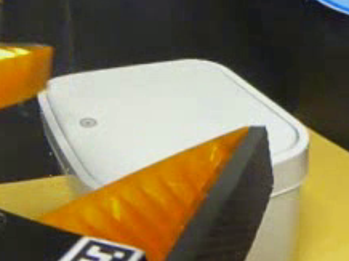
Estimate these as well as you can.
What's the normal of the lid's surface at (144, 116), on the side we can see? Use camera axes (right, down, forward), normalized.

[-0.07, -0.80, -0.60]

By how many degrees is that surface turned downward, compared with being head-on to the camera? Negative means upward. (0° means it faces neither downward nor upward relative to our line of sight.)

-55

